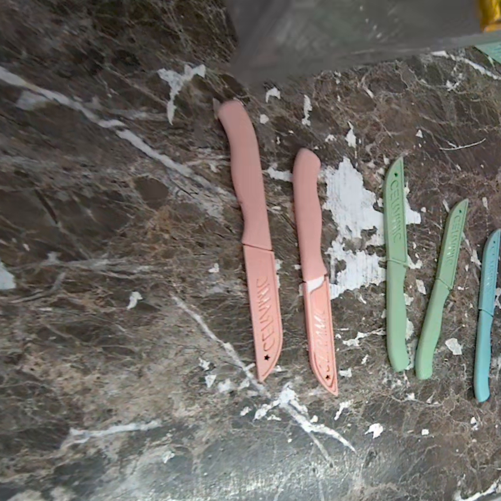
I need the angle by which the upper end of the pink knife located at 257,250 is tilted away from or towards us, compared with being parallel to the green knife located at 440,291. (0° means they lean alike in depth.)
Towards by 8°.
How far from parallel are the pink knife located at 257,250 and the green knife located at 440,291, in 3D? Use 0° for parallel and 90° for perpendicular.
25°.
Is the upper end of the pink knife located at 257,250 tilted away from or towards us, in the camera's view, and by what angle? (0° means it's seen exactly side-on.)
Away by 5°.
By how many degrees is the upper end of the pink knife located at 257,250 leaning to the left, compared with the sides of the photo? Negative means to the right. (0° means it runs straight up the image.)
8
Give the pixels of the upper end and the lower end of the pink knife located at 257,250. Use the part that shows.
237,100 and 274,379
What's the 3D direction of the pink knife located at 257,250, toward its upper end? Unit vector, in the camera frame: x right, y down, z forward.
[-0.09, -0.99, 0.08]
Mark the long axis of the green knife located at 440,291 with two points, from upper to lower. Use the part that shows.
462,198 and 419,378
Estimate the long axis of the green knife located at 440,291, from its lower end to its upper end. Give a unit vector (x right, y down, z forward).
[0.32, -0.92, 0.22]
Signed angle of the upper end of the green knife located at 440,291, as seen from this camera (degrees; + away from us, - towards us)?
16
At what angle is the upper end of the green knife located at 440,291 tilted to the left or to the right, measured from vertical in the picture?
Right by 13°.
